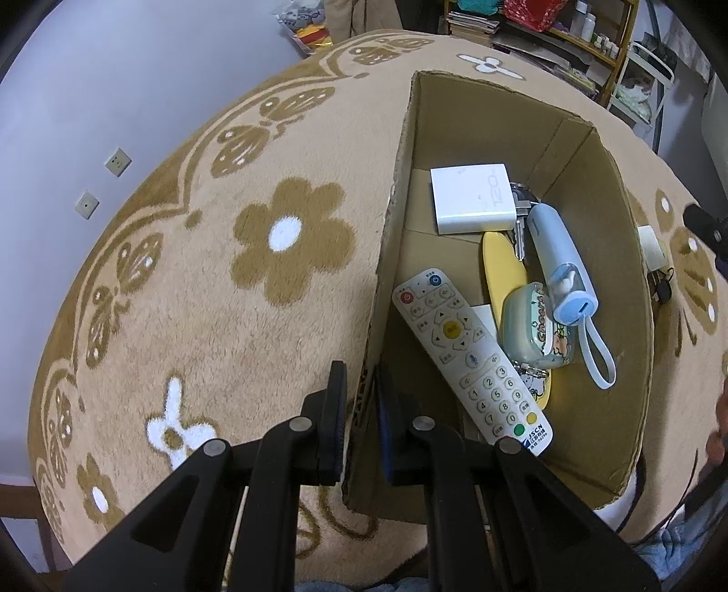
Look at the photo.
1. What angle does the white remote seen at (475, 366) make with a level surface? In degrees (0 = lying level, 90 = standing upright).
0 deg
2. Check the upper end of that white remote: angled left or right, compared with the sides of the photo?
left
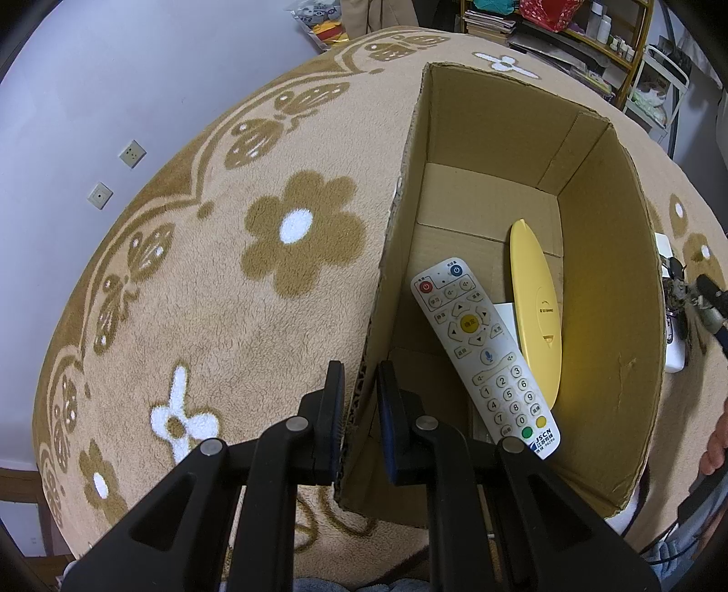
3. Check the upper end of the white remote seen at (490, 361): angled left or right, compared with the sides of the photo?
left
